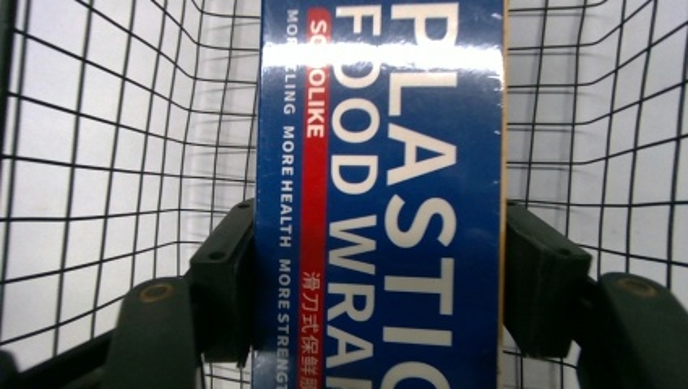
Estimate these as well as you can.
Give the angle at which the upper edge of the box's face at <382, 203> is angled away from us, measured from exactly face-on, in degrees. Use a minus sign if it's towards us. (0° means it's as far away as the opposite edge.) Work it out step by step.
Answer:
Normal (right, down, forward): (-0.09, 0.03, -1.00)
Result: -3
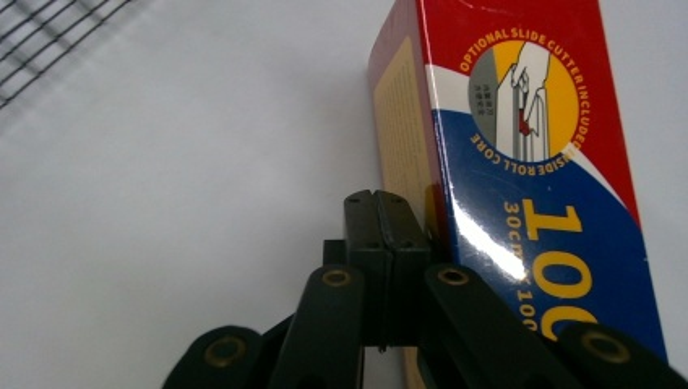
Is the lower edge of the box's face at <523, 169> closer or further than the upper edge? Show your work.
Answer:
Normal (right, down, forward): (0.15, -0.08, -0.99)
Result: closer
